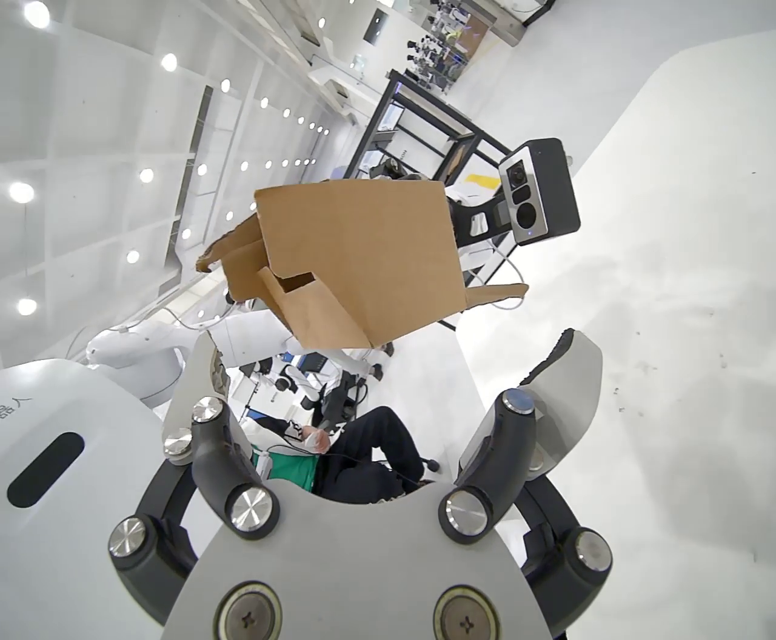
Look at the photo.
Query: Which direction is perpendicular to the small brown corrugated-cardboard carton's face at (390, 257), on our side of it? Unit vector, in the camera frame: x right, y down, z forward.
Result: [0.61, -0.02, -0.79]
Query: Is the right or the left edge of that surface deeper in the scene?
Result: right
